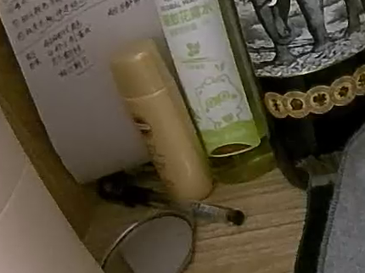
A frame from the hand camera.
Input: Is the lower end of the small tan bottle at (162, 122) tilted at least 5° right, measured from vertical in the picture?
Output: Yes.
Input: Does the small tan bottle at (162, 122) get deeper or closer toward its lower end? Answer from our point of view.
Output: Deeper.
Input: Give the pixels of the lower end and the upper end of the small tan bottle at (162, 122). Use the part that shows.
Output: (200, 200) and (130, 43)
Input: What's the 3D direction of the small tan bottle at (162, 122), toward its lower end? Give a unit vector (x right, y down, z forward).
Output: [0.42, 0.81, 0.40]
